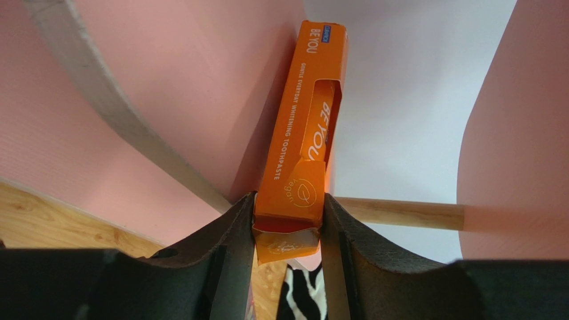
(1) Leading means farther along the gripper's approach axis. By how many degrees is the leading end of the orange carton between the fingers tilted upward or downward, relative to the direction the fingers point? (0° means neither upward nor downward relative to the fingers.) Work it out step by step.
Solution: Ends: upper [327, 22]; lower [277, 266]
Axis, lower to upper (right, down, forward): x=0.20, y=-0.85, z=0.50
Fingers: x=0.02, y=-0.76, z=0.65
Result: up by 10°
